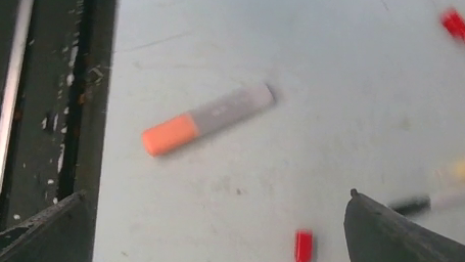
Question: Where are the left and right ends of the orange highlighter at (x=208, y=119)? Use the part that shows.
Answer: (x=144, y=146) and (x=271, y=91)

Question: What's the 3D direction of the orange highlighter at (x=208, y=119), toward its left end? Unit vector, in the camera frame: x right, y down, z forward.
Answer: (-0.88, 0.39, -0.27)

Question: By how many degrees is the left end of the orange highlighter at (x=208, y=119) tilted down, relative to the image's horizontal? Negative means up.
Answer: 23

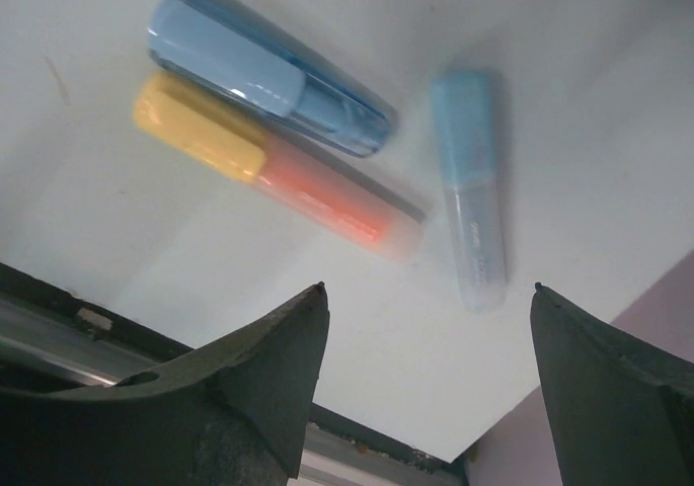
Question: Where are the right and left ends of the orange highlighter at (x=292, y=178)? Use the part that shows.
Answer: (x=415, y=249) and (x=141, y=91)

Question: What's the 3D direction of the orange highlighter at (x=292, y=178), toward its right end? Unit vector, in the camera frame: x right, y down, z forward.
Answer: (0.84, 0.45, 0.31)

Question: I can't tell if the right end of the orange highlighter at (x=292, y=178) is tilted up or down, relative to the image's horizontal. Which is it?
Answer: Down.

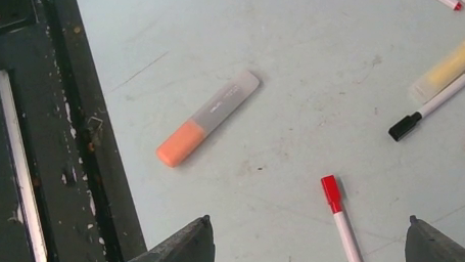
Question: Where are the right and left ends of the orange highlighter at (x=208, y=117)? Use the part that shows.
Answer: (x=253, y=74) and (x=162, y=161)

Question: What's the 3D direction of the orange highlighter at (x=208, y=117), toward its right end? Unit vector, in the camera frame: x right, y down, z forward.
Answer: (0.67, -0.67, 0.30)

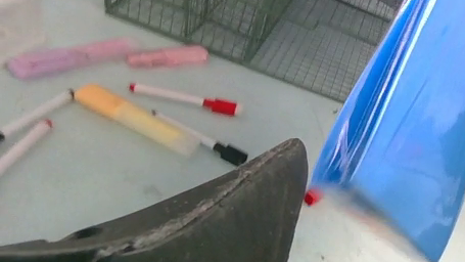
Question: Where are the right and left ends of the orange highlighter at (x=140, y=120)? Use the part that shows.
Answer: (x=195, y=149) and (x=77, y=88)

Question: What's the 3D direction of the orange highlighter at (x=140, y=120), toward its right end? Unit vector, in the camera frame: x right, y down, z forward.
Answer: (0.85, 0.50, -0.18)

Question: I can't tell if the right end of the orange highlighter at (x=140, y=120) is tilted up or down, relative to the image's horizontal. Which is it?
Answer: Down.

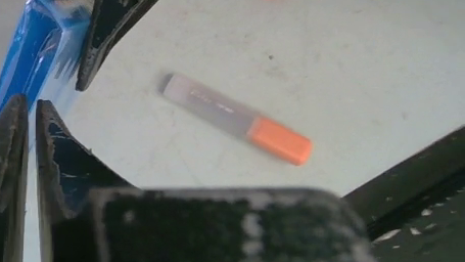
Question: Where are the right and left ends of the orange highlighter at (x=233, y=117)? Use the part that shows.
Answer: (x=309, y=156) and (x=166, y=84)

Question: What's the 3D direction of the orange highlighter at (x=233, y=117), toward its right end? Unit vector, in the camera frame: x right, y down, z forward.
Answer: (0.88, 0.47, 0.01)

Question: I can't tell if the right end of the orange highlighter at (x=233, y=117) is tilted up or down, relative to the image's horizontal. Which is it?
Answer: Down.

